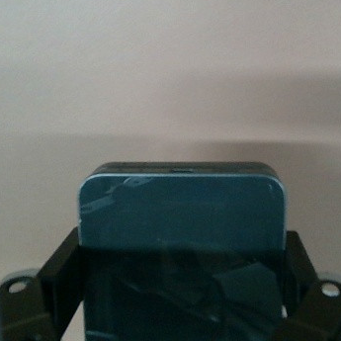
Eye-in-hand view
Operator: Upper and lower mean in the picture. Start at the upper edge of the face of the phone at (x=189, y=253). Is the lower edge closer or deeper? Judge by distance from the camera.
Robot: deeper
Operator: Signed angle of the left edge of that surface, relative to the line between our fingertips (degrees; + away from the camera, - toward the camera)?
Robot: 1
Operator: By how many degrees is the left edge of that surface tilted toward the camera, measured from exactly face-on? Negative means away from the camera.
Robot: -4
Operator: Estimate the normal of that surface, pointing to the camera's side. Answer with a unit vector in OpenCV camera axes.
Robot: (-0.11, 0.26, -0.96)
